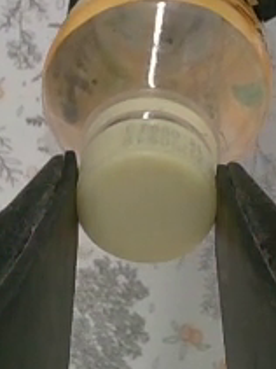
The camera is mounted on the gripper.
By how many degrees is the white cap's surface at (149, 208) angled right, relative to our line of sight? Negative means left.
0
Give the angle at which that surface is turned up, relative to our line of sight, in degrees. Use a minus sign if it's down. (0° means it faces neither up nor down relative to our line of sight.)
-34
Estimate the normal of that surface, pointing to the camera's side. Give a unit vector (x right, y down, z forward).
[-0.02, 0.53, -0.85]
